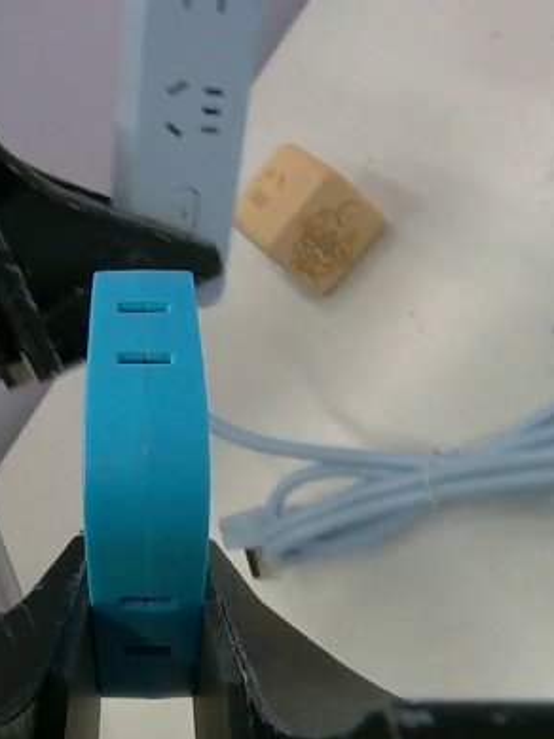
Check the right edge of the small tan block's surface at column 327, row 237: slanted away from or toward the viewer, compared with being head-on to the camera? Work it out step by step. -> Normal (right, down, forward): (0.43, 0.50, -0.75)
Result: Away from the viewer
